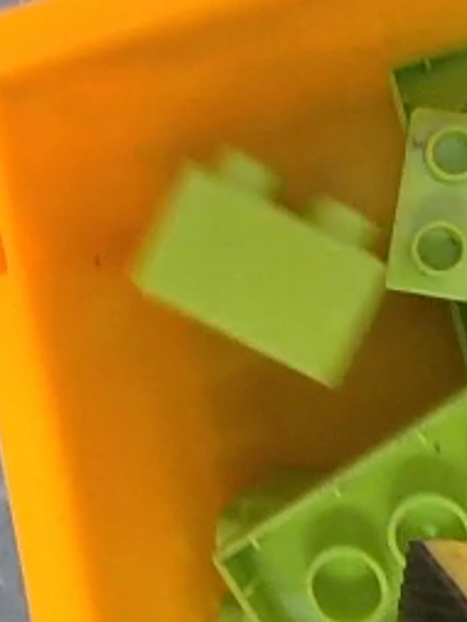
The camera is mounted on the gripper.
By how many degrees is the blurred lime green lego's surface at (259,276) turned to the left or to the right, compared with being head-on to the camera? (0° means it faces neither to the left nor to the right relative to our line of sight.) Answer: to the left by 8°
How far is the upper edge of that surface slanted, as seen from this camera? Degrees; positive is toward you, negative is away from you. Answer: 0
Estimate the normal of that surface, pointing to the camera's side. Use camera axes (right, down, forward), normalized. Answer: [-0.16, 0.03, -0.99]
